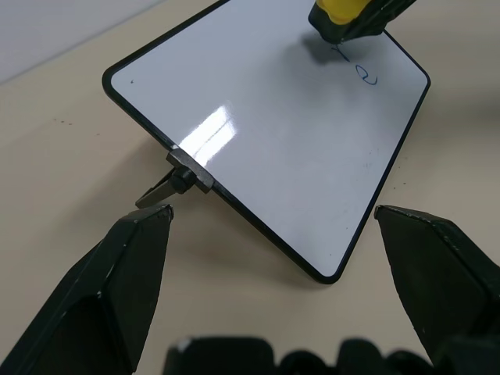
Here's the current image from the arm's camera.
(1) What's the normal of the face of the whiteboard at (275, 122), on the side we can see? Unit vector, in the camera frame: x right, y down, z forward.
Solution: x=0.41, y=-0.32, z=-0.85
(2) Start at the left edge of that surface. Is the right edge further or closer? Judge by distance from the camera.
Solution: Further.
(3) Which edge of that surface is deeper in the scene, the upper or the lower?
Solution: Upper.
